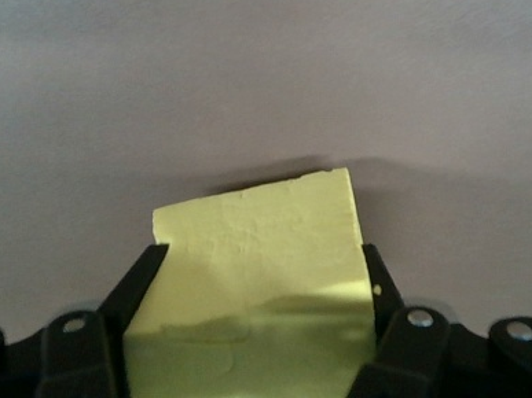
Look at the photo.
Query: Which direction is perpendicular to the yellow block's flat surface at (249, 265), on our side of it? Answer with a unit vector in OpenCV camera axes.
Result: (-0.17, -0.81, -0.56)
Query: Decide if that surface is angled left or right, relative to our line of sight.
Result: Left
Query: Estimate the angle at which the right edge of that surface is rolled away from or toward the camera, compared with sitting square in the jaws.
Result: 8° toward the camera
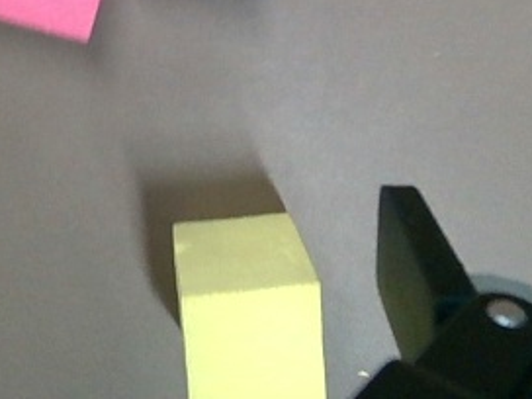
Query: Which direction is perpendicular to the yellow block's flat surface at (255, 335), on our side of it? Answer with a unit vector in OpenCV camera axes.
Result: (0.16, 0.39, -0.91)
